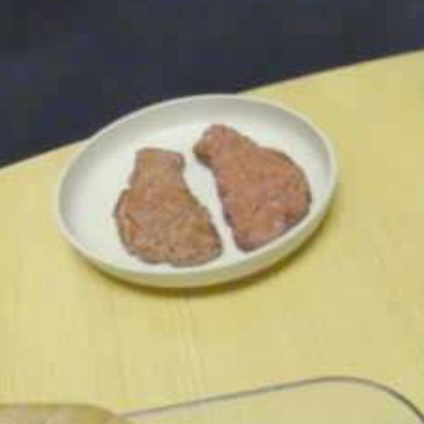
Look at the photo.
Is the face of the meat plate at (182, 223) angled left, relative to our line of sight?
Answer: yes
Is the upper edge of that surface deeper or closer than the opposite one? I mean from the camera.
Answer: deeper
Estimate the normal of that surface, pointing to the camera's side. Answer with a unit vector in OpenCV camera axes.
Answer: [-0.21, -0.71, -0.68]
